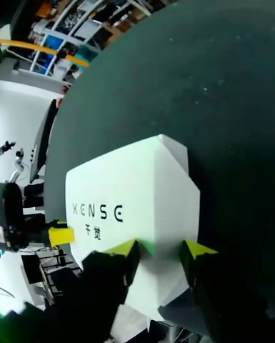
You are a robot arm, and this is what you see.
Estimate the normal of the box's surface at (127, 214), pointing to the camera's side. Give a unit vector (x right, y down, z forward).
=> (-0.69, -0.12, -0.72)
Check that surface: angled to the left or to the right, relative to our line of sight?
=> Left.
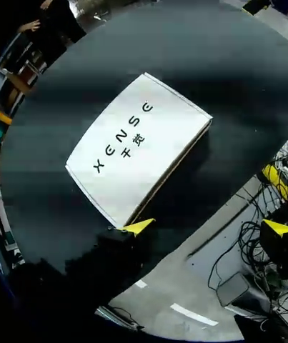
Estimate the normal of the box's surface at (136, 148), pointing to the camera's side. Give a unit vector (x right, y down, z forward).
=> (-0.26, -0.11, -0.96)
